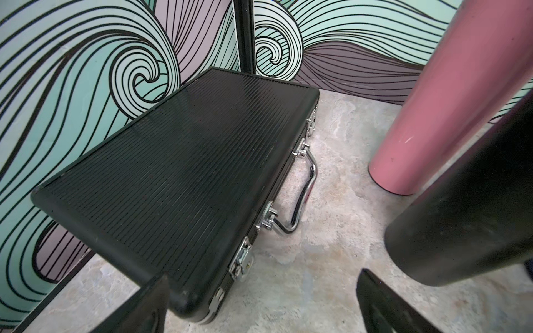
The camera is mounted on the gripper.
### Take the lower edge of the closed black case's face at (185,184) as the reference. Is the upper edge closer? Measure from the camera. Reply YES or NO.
NO

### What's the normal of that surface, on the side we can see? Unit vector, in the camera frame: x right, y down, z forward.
[-0.02, -0.65, -0.76]

